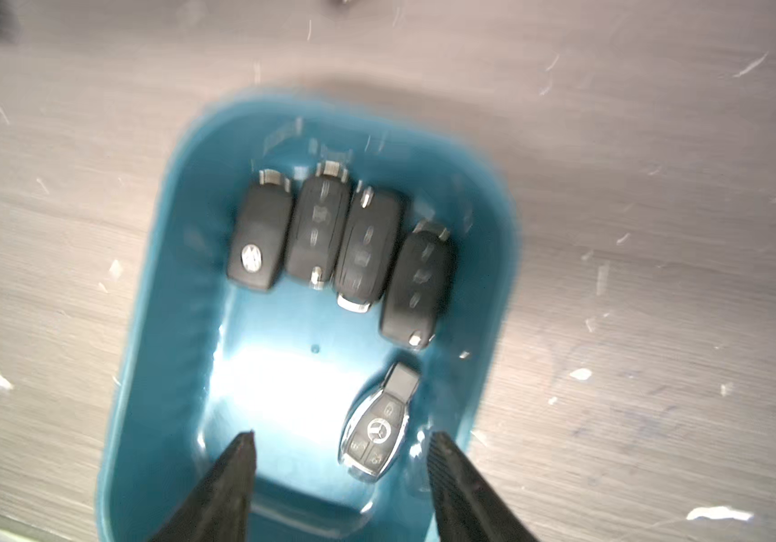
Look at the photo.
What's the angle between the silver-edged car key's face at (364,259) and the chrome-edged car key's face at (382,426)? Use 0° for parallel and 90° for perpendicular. 6 degrees
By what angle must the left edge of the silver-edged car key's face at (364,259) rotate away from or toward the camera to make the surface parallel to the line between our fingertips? turn it 9 degrees toward the camera
